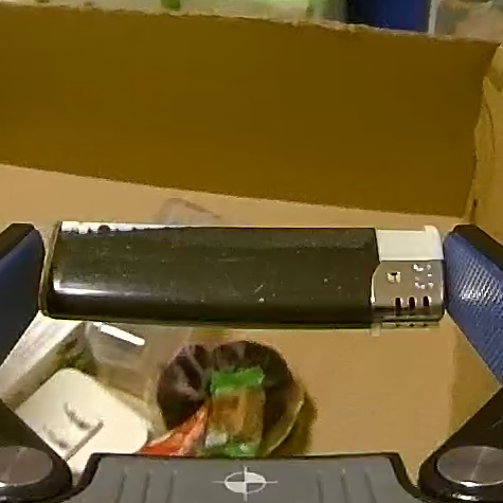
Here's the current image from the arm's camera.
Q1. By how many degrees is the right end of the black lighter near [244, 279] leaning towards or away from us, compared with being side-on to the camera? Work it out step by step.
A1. Ends: right [447, 275]; left [42, 273]
Axis, left to right (right, down, forward): [1.00, 0.00, -0.02]
Result: Towards by 2°

